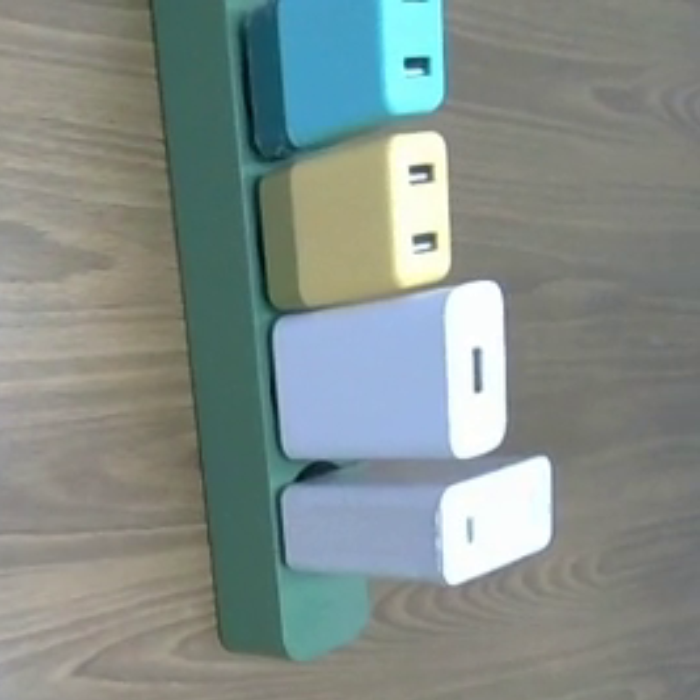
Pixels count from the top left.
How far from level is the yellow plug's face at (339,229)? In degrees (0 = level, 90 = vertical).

88°

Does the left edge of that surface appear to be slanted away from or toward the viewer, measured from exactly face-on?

away from the viewer

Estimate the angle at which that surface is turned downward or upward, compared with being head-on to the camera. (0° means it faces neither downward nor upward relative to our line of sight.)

4° downward

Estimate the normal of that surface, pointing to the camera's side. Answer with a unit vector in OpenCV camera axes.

x=-0.55, y=0.12, z=-0.83

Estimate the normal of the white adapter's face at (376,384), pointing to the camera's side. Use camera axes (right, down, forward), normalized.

x=-0.59, y=0.14, z=-0.80

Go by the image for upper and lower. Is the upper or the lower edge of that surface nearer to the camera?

the upper edge

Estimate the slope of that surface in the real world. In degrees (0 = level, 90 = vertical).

89°

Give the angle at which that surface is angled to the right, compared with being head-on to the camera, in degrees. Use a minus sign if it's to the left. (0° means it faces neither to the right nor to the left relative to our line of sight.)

-35

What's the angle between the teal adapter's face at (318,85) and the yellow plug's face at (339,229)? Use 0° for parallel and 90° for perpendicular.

0°

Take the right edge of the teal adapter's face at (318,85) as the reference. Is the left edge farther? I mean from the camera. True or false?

true

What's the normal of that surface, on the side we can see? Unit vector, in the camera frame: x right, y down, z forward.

x=-0.55, y=0.12, z=-0.83

